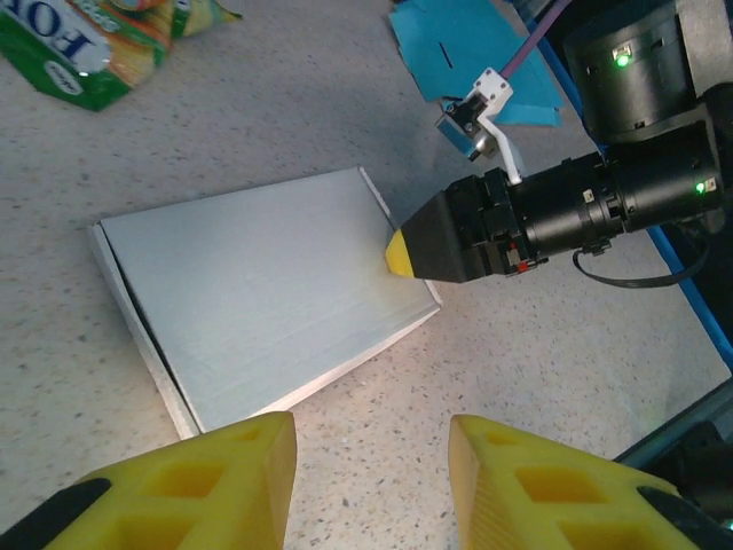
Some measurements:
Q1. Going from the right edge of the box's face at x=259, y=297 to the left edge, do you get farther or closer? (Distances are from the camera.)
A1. Closer.

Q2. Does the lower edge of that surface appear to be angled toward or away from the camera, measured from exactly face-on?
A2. Toward the camera.

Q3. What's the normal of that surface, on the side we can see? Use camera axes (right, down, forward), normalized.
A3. x=0.48, y=-0.41, z=-0.77

